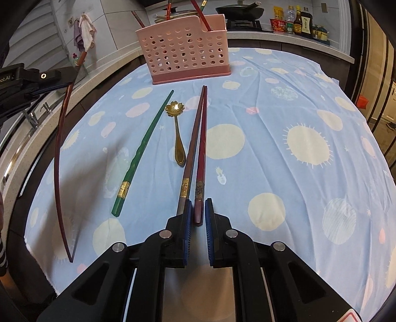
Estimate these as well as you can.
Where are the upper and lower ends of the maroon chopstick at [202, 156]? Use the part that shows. [205, 86] and [197, 226]
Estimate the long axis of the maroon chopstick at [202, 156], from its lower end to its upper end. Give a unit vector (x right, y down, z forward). [0.06, -0.79, 0.61]
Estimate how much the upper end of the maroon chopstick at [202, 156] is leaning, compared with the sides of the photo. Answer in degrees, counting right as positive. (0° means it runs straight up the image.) 3
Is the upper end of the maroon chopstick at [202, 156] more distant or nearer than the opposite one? more distant
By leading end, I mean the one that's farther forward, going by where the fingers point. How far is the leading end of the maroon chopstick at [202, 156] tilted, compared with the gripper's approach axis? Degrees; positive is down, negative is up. -40
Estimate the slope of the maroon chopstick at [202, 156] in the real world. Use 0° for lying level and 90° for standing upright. 0 degrees
